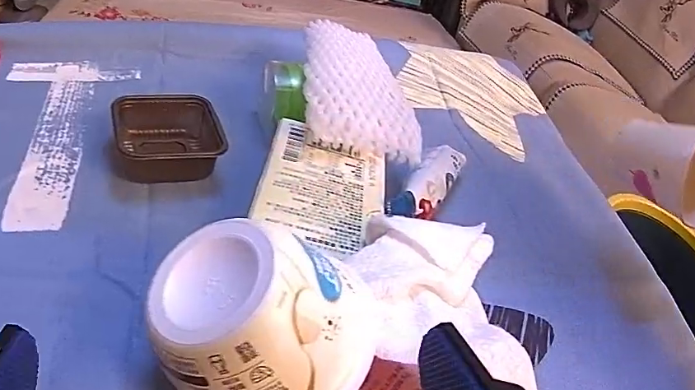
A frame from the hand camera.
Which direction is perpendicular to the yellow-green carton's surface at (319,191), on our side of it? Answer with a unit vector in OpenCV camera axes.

(0.28, -0.74, -0.62)

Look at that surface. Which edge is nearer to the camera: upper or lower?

the lower edge

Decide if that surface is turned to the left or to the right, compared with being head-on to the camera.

to the right

